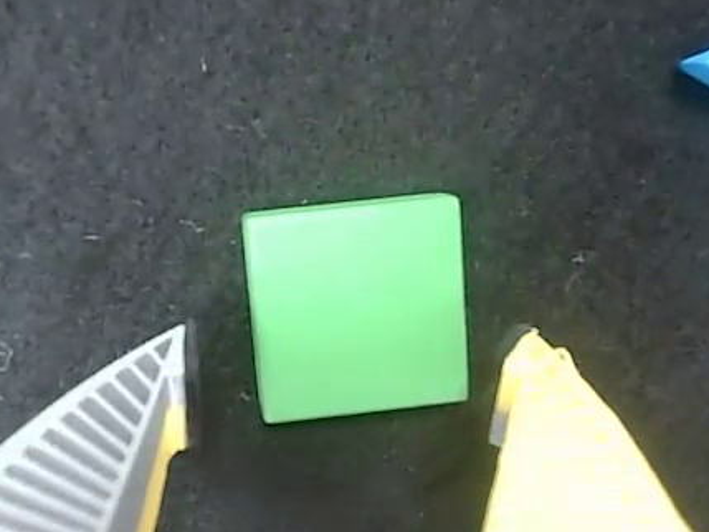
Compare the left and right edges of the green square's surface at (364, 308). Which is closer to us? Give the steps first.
Normal (right, down, forward): [0.15, 0.17, -0.97]
Result: left

